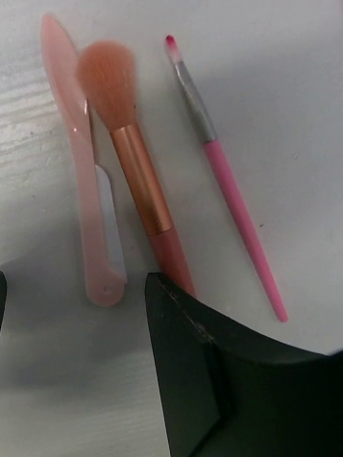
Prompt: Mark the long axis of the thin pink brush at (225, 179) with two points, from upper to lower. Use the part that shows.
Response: (166, 36) and (284, 322)

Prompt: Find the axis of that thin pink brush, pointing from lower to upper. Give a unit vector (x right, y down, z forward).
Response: x=-0.40, y=-0.87, z=-0.30

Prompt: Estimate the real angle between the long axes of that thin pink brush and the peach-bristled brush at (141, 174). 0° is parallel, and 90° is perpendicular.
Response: 6°

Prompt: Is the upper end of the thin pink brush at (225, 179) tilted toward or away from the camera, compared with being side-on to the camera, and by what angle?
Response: toward by 16°

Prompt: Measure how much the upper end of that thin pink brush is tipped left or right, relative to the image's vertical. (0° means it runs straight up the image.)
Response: left by 22°

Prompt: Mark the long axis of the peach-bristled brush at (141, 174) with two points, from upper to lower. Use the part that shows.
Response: (94, 43) and (184, 296)

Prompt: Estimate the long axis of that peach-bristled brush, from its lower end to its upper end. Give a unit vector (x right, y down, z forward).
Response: x=-0.30, y=-0.90, z=-0.31

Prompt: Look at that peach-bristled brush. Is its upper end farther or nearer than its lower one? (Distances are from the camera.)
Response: nearer

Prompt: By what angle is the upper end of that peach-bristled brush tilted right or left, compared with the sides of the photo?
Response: left by 19°

